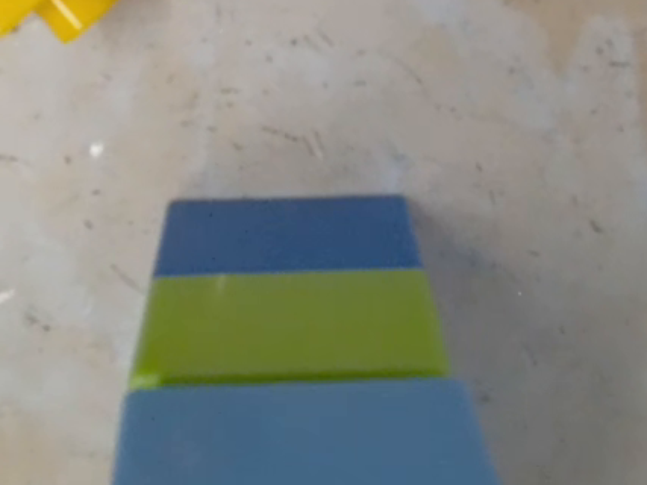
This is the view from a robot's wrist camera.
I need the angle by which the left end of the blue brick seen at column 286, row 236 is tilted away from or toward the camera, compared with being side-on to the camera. 0 deg
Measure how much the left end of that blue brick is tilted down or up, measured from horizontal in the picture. down by 2 deg
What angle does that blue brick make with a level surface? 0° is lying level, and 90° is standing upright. 1 deg
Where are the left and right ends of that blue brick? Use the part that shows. column 153, row 241 and column 419, row 230
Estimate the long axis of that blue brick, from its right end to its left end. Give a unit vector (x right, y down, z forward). [-1.00, 0.04, -0.04]
